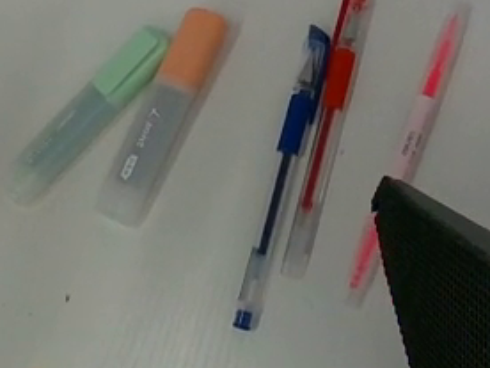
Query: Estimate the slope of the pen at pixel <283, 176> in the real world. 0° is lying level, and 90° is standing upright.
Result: 3°
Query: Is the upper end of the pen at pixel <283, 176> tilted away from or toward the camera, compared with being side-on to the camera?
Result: away
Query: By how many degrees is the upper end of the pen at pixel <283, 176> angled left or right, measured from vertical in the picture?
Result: 15° right
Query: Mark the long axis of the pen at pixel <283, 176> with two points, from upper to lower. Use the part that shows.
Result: <323, 28> and <240, 329>
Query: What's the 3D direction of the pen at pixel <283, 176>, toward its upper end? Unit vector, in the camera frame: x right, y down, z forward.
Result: x=0.28, y=-0.95, z=0.13
